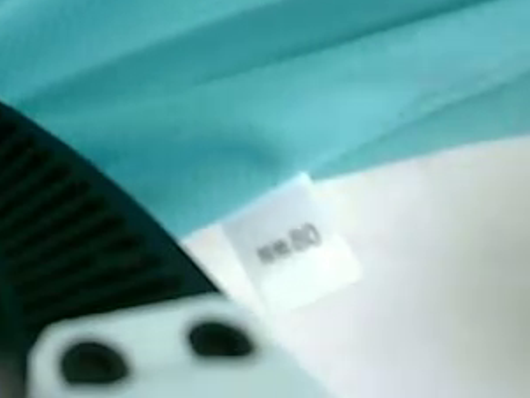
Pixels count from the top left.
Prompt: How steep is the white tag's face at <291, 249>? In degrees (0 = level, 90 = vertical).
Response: 0 degrees

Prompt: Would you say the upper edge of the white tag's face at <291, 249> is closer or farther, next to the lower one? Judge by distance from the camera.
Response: closer

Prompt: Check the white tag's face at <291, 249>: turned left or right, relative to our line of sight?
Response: right

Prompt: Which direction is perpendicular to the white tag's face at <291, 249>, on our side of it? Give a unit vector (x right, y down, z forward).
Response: (0.28, 0.57, -0.77)

